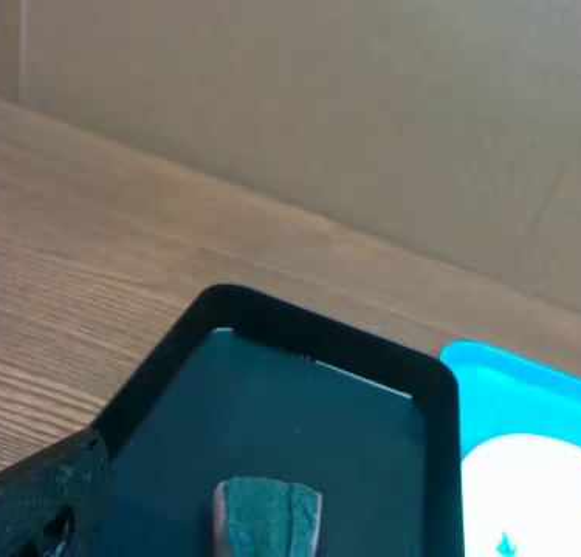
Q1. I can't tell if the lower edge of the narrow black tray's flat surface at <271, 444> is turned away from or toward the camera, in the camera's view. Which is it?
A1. toward

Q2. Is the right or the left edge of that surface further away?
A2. right

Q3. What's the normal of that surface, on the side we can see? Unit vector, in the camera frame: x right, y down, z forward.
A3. x=0.25, y=-0.82, z=-0.52

